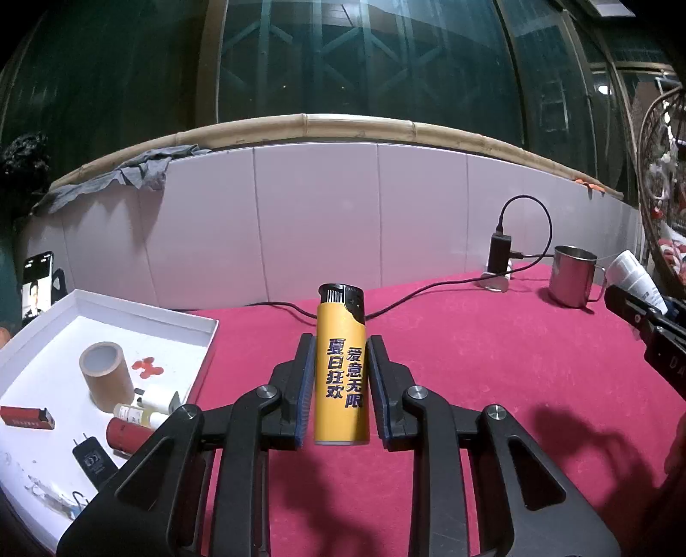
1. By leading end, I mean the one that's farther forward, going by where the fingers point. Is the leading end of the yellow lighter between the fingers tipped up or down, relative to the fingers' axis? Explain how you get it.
Ends: upper <340, 282>; lower <342, 445>
Axis, lower to upper (right, down, forward): [-0.01, -0.82, 0.57]
Fingers: [-0.02, -0.26, 0.97]
Result: up
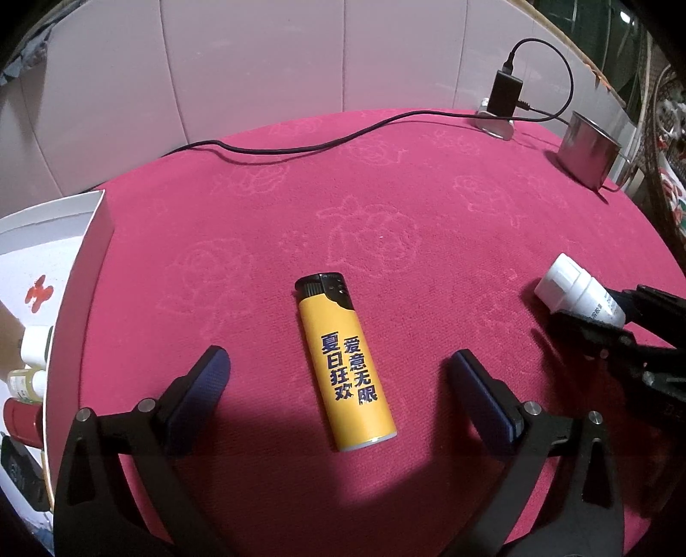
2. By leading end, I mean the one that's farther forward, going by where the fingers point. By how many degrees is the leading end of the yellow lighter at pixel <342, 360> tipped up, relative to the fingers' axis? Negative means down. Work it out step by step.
Ends: upper <317, 273>; lower <368, 445>
Axis, lower to upper (right, down, forward): [-0.27, -0.80, 0.54]
Fingers: [-0.02, -0.26, 0.97]
Result: 41
